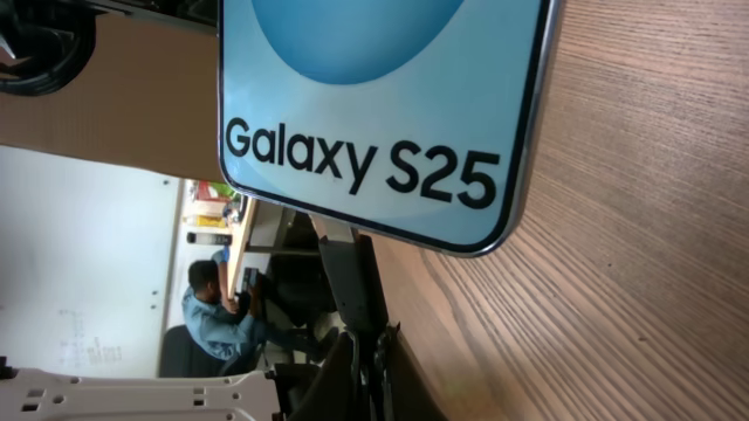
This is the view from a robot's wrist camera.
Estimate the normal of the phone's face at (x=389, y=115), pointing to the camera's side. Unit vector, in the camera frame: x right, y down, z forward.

[-0.52, 0.14, -0.84]

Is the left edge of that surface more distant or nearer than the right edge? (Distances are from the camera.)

More distant

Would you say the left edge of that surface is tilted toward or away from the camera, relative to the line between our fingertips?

Away from the camera

